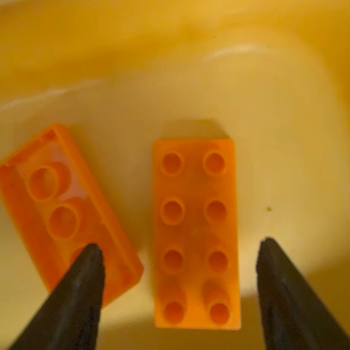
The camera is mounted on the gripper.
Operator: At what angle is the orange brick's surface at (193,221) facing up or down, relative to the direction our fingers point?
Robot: Up by 38 deg
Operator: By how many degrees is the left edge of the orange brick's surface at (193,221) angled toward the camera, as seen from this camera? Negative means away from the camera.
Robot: -2
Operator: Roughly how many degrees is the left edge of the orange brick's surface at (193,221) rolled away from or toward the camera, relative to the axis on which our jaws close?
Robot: Away by 5 deg
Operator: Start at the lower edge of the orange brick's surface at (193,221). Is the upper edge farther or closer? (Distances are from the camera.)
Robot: Closer
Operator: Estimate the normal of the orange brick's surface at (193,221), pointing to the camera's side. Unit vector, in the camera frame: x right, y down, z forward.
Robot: x=-0.09, y=0.08, z=-0.99
